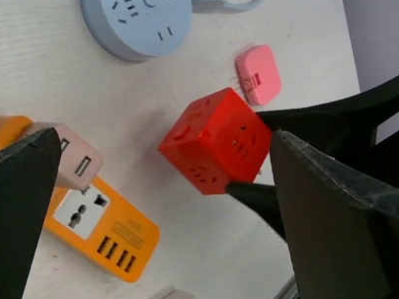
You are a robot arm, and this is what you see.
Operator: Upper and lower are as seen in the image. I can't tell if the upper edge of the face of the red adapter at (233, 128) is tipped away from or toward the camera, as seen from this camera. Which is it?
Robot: away from the camera
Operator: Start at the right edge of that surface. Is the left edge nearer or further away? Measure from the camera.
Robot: nearer
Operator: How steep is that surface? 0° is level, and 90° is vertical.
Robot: 13 deg
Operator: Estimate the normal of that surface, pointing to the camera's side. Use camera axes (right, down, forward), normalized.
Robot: x=0.58, y=-0.12, z=-0.80
